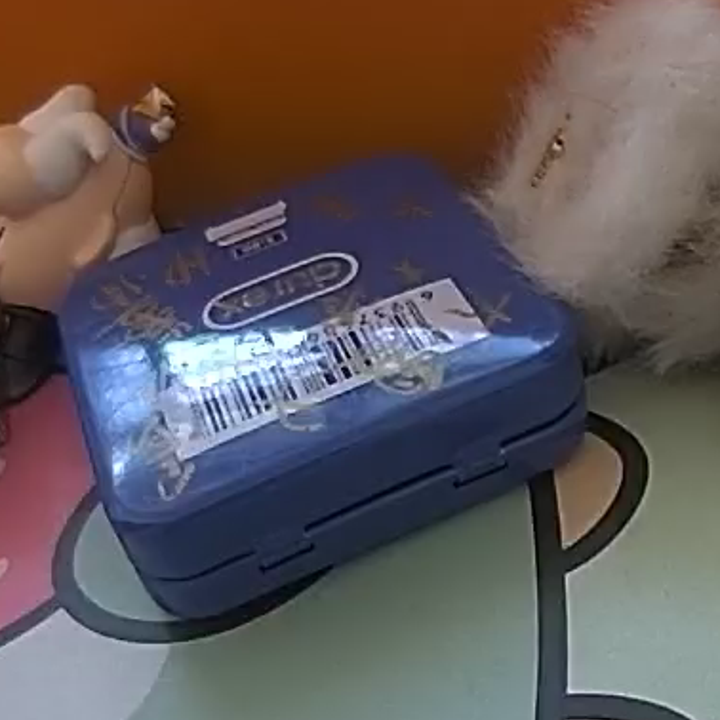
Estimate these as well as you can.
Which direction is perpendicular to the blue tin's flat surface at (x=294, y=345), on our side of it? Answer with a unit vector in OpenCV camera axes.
(-0.21, -0.75, -0.63)
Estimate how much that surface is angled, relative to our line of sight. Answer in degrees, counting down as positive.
-52
